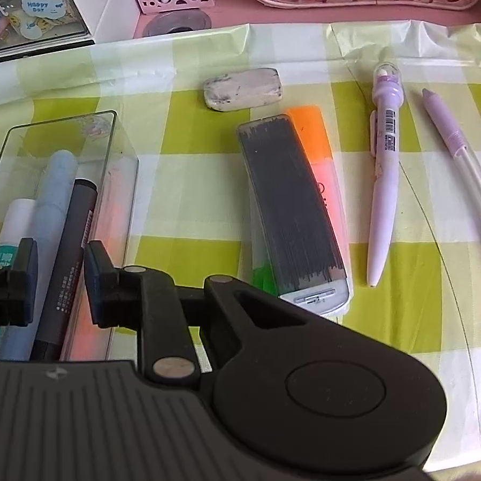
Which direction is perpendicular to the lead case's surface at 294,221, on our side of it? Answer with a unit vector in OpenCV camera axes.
(-0.06, -0.44, -0.90)
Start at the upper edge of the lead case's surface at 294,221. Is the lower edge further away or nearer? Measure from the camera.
nearer
